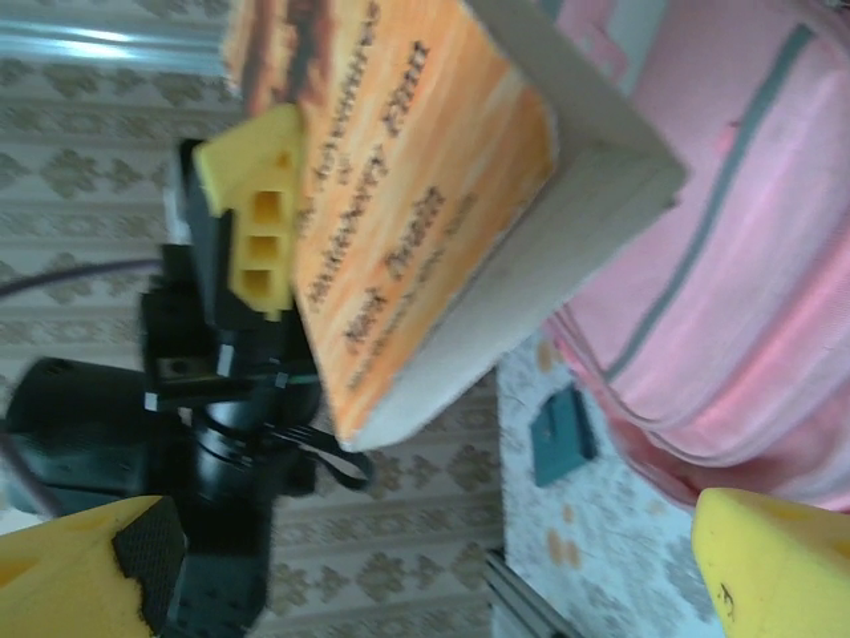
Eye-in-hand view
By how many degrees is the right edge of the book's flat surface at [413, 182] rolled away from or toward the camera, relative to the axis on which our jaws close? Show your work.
Normal (right, down, forward): x=-0.83, y=0.06, z=-0.55
Line between the fingertips: x=1.00, y=-0.02, z=-0.01
Result: 56 deg toward the camera.

